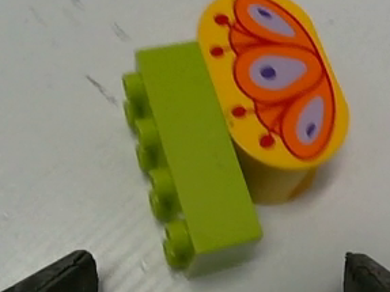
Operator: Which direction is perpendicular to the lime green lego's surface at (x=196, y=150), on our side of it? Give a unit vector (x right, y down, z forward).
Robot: [0.07, -0.41, -0.91]
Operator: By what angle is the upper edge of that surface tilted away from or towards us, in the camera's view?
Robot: 24 degrees away
